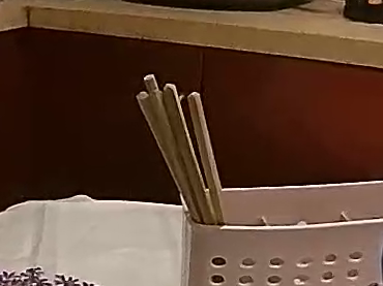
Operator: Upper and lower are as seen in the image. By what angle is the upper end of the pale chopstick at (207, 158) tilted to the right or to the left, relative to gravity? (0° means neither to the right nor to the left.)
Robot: 12 degrees left
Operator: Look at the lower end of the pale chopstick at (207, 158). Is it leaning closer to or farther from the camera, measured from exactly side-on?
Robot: farther
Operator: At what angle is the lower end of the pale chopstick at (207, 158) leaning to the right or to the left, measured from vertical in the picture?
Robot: 12 degrees right
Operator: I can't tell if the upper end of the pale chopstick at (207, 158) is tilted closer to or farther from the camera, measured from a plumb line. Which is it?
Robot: closer
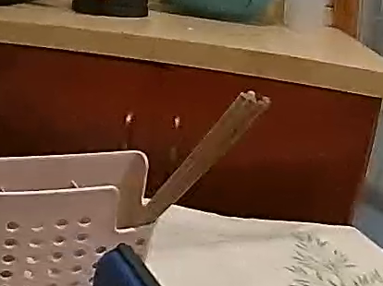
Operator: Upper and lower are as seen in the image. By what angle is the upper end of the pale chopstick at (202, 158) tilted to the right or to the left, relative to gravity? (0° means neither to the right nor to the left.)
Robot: 30 degrees right
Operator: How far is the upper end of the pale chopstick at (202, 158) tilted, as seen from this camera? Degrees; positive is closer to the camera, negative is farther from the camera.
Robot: 31
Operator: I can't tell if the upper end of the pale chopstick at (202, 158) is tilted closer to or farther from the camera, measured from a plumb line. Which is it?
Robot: closer
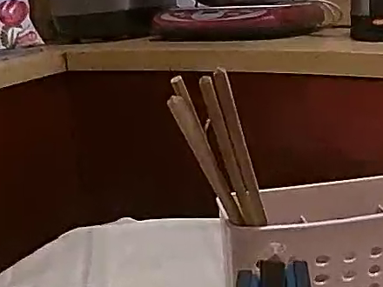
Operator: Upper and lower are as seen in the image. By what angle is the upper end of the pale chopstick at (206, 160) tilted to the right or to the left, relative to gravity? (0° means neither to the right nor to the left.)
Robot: 20 degrees left
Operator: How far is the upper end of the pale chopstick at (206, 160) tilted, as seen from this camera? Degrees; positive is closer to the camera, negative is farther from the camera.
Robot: 35
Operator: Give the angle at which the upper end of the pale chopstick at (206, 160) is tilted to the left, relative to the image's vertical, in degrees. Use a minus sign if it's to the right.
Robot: 27
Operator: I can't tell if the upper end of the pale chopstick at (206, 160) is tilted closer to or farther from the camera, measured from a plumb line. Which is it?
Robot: closer
